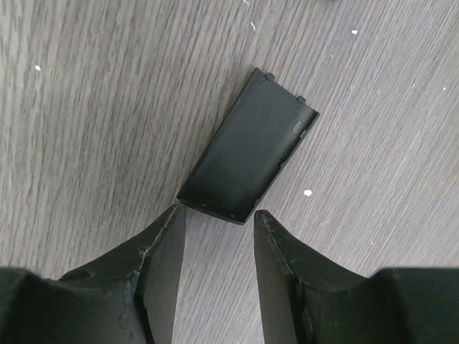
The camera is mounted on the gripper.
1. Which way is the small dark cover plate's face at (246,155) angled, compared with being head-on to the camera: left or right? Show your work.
Normal (right, down, forward): x=0.36, y=0.46, z=-0.81
Result: right
